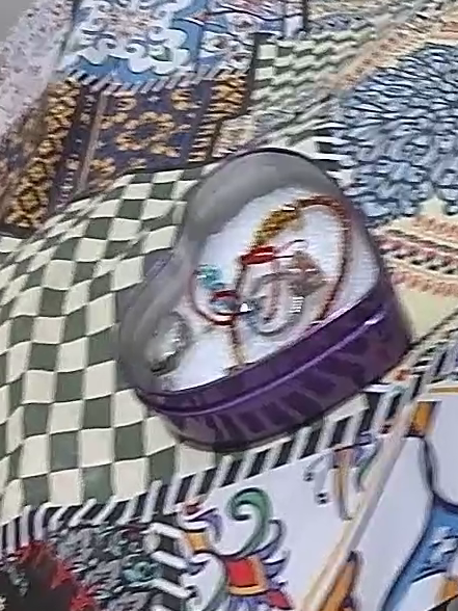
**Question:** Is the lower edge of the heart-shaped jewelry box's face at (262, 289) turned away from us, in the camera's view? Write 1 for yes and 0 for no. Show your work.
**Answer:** Normal (right, down, forward): (-0.53, -0.55, -0.65)
Result: 0

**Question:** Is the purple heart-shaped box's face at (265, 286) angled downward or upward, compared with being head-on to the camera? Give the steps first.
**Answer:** Normal (right, down, forward): (-0.51, -0.56, -0.65)
Result: Up

